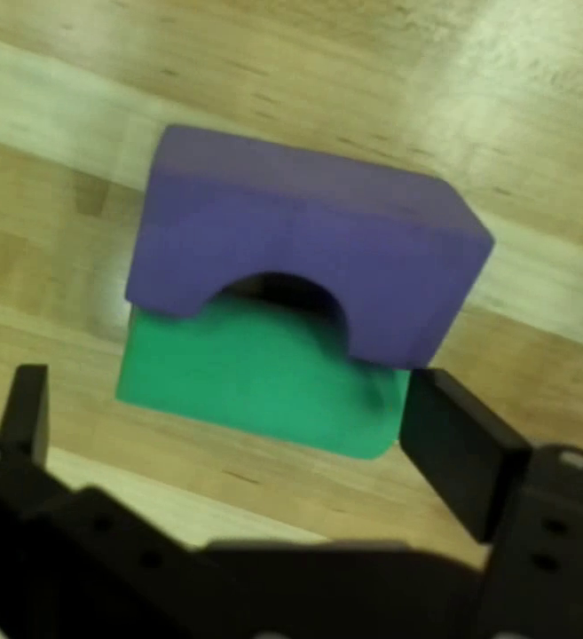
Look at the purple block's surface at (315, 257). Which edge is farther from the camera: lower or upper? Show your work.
Normal (right, down, forward): (0.07, 0.55, -0.83)
Result: Lower.
